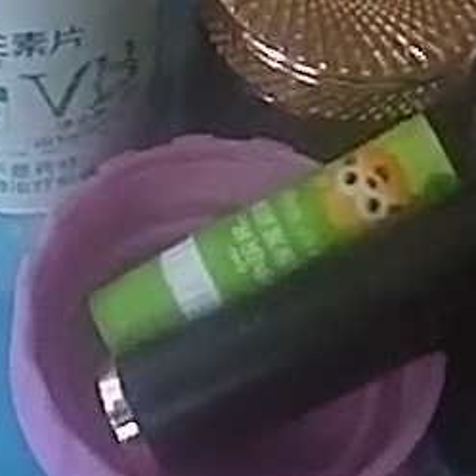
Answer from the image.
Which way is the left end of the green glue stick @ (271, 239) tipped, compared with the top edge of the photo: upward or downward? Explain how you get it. Ends: left (95, 328); right (445, 148)
Result: down
